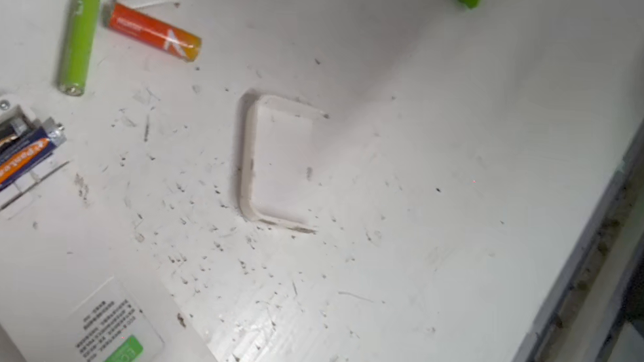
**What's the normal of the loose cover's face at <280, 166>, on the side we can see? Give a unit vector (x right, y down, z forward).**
[0.66, -0.22, -0.72]

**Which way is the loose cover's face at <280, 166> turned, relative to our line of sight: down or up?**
Up

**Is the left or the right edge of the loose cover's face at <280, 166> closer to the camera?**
Left

